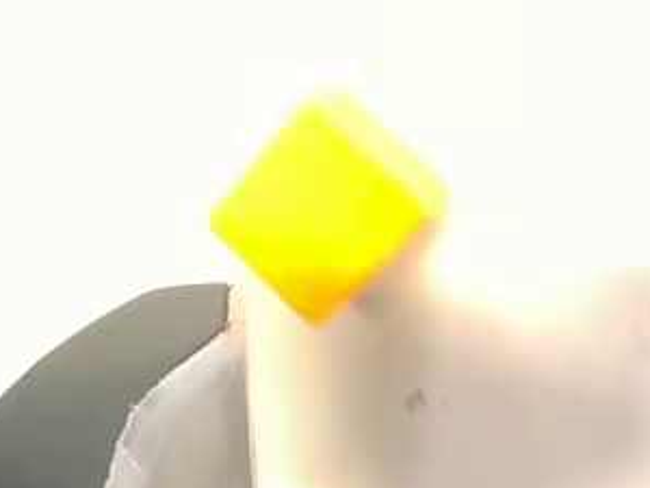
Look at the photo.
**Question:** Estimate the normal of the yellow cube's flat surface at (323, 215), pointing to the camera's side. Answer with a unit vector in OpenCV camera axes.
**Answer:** [-0.19, 0.23, -0.95]

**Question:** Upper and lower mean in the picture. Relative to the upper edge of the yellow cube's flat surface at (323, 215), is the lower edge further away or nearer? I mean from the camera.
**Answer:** further away

